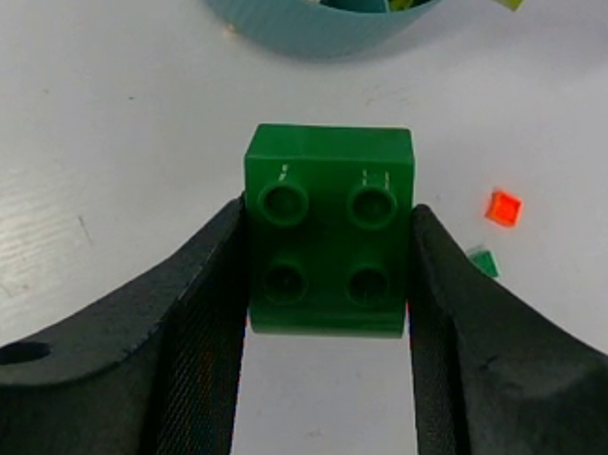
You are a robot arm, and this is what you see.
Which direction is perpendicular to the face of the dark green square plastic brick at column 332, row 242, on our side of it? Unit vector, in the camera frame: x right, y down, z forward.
(-0.04, 0.38, -0.92)
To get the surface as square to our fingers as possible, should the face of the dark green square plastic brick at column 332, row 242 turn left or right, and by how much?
turn it 3° left
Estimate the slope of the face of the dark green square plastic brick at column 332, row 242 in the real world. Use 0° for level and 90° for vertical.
31°
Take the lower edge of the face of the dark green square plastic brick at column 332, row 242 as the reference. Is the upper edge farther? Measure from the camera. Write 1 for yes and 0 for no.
0
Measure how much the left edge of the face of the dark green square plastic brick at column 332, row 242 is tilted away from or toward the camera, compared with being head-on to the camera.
0°
